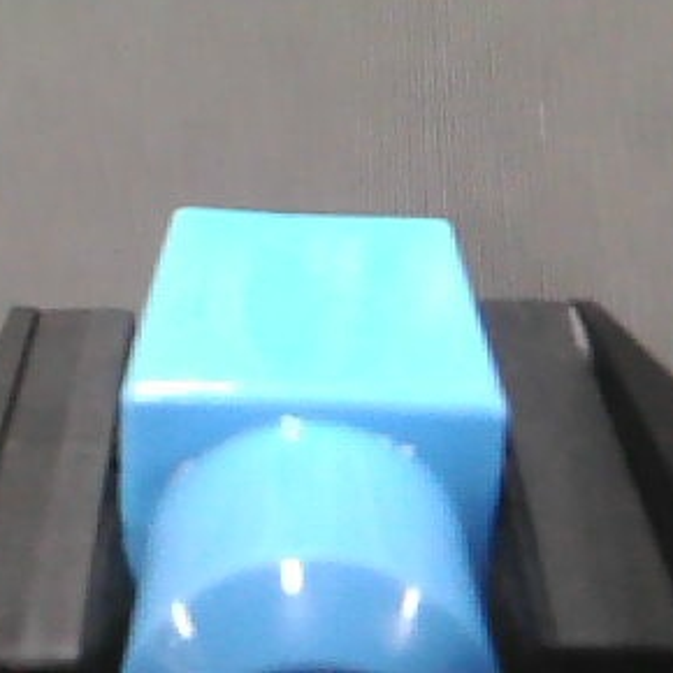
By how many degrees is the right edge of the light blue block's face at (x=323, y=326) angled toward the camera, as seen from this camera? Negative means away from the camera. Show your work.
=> Normal (right, down, forward): x=0.08, y=-0.82, z=-0.56
Result: -7
